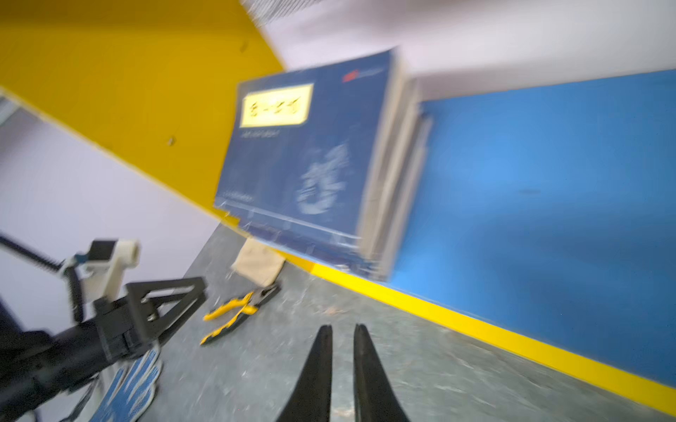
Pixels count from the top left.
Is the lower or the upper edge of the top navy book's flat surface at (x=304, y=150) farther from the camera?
the upper edge
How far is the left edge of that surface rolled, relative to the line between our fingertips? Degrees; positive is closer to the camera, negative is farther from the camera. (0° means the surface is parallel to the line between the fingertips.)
-33
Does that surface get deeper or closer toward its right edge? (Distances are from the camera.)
closer
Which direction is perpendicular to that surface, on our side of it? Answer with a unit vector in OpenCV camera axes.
[-0.54, -0.16, -0.83]
